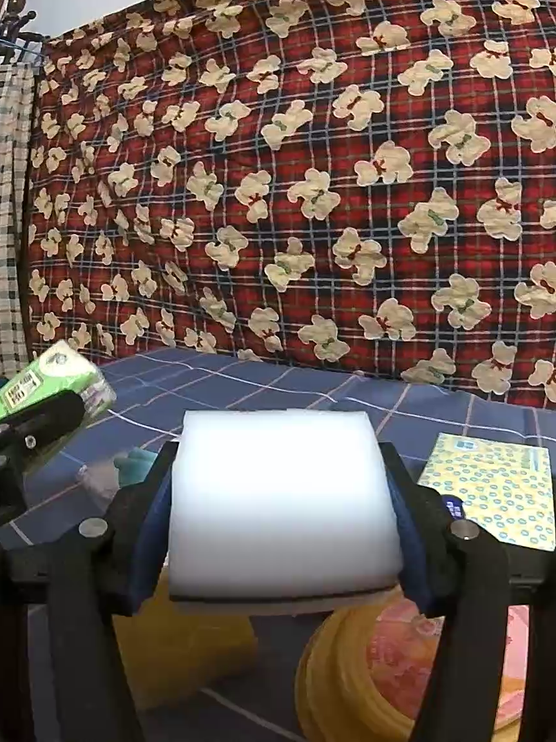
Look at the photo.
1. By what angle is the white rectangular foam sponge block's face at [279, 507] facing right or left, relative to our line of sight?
3° right
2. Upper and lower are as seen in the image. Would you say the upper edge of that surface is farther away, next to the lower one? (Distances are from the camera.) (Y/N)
Y
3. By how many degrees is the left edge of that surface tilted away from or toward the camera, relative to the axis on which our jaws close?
2° toward the camera
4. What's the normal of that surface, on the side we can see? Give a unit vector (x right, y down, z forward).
(0.05, -0.75, -0.66)
